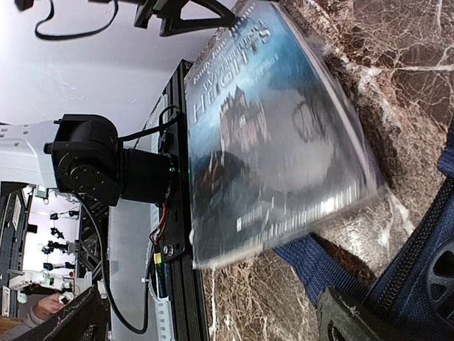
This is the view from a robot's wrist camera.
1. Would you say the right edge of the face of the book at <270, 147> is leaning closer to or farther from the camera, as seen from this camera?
Closer to the camera
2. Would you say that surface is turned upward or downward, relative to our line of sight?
Upward
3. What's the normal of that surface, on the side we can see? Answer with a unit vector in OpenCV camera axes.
[-0.82, -0.19, -0.53]
